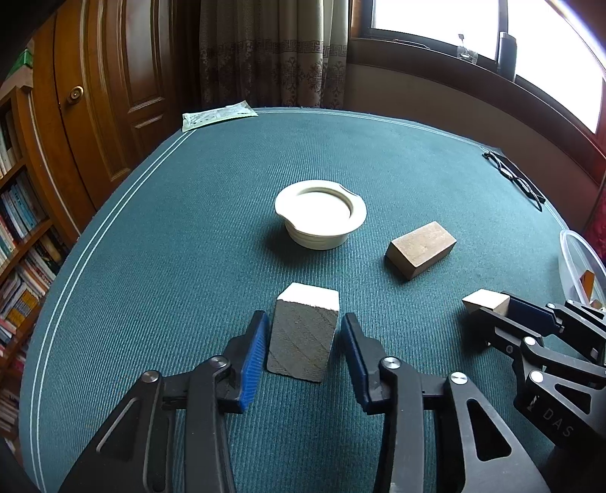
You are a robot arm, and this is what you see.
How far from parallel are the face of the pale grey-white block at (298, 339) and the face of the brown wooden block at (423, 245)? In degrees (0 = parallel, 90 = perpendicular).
40 deg
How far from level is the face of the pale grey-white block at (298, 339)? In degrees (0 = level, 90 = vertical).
40 deg
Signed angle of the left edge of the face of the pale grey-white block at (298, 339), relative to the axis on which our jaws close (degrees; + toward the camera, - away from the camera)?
-7
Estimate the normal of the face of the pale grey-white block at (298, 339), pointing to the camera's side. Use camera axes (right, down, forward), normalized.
[-0.11, -0.05, -0.99]
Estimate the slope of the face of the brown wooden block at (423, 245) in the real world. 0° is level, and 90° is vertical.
0 deg
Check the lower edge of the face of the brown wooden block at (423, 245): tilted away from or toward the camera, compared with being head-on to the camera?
toward the camera
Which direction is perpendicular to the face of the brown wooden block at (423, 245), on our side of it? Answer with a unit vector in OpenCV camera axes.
[0.03, -0.67, -0.74]
